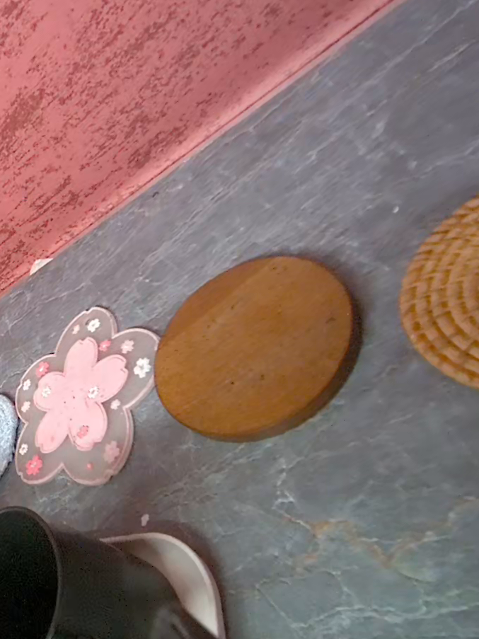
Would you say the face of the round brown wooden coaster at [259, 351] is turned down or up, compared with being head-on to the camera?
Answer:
Up
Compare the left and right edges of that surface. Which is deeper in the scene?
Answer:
Left
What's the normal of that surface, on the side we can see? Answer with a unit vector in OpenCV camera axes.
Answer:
(-0.48, -0.46, -0.75)
